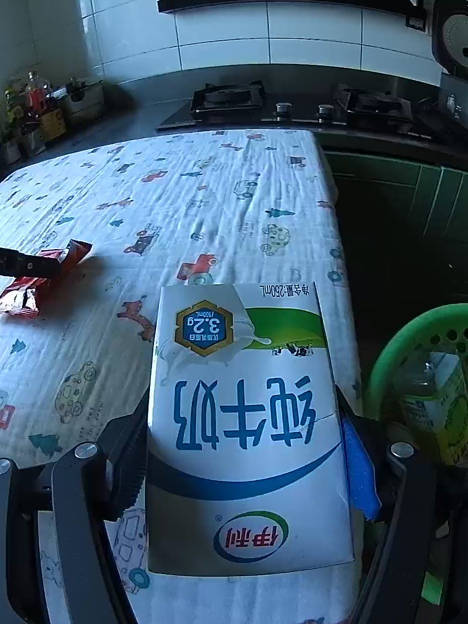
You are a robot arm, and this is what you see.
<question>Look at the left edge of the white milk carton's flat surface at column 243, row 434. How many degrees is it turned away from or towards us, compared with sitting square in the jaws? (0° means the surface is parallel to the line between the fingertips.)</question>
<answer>1 degree away</answer>
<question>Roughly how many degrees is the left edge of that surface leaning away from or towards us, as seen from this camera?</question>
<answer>1 degree away</answer>
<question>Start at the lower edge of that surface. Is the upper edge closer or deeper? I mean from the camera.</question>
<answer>Deeper</answer>
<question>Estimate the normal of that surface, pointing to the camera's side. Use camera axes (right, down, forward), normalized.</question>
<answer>[-0.04, -0.56, -0.83]</answer>
